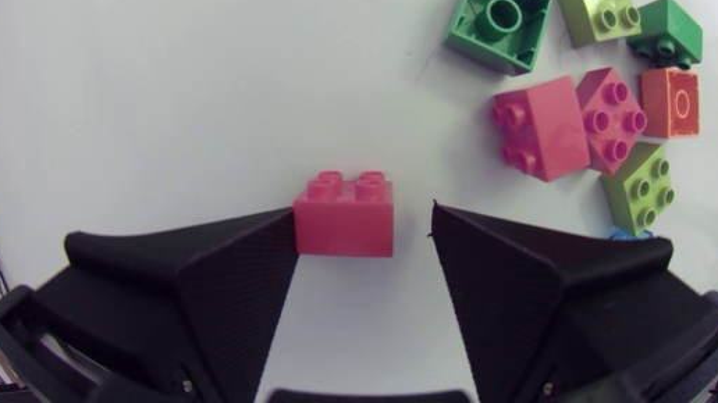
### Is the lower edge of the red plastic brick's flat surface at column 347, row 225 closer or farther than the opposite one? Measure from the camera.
Farther

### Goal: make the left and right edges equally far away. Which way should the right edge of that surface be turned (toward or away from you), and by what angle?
Turn it 8 deg away from me

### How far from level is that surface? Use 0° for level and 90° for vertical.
1 deg

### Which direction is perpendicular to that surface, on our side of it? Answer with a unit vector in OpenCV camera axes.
(-0.09, 0.29, -0.95)

